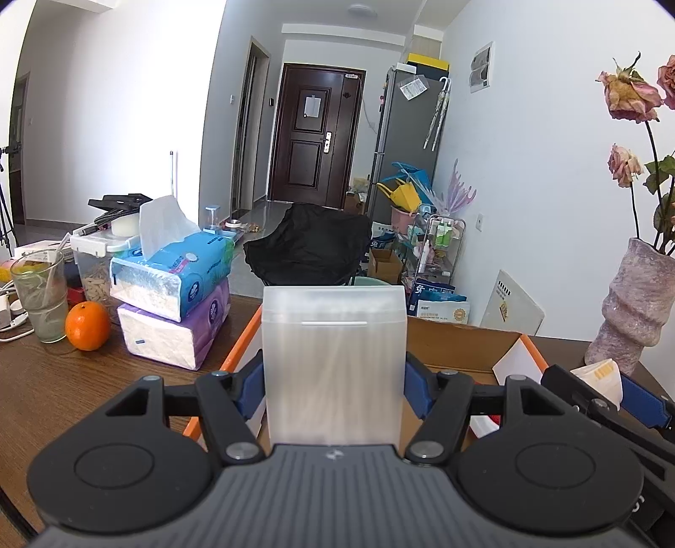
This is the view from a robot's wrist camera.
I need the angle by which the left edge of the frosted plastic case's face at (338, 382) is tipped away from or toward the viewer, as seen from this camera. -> toward by 3 deg
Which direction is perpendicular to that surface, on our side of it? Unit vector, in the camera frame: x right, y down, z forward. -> (0.06, -0.13, -0.99)
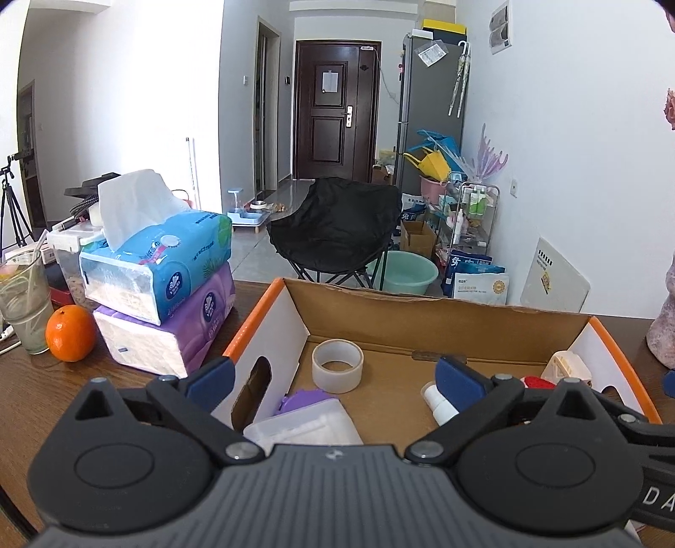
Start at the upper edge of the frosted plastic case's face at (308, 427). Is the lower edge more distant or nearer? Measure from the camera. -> nearer
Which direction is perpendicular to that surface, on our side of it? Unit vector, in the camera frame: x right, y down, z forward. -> (0.13, -0.69, -0.71)
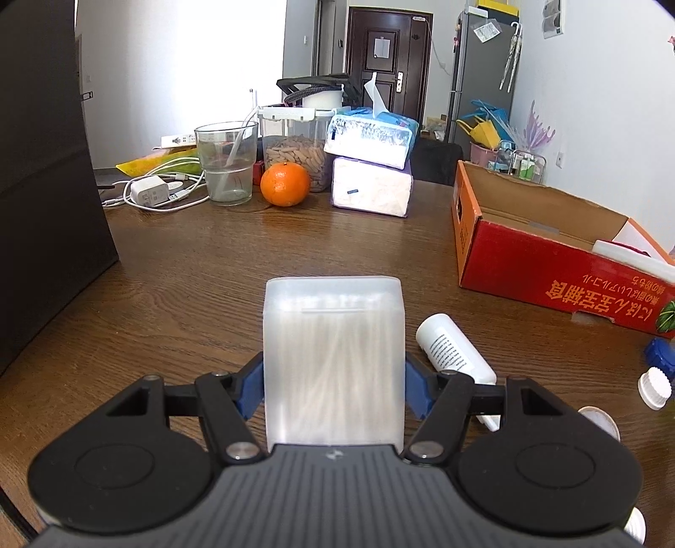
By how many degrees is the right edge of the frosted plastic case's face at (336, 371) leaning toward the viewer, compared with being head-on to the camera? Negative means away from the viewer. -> -3
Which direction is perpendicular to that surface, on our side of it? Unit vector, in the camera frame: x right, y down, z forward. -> (0.05, -0.24, -0.97)
